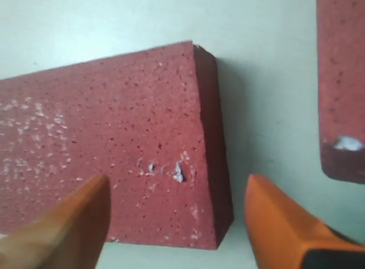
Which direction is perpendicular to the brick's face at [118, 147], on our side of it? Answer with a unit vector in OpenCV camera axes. (-0.36, 0.12, -0.92)
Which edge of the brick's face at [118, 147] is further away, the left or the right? the left edge
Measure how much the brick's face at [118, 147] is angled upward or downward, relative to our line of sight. 11° downward
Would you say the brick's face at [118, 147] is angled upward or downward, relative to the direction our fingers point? upward
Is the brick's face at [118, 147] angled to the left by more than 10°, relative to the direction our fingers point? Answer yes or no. yes
